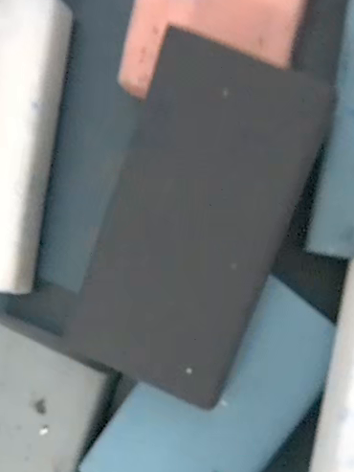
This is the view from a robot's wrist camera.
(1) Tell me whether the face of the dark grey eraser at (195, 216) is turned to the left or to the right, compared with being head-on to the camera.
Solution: To the left
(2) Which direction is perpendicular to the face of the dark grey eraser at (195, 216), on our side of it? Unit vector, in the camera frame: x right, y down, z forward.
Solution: (-0.20, -0.03, -0.98)
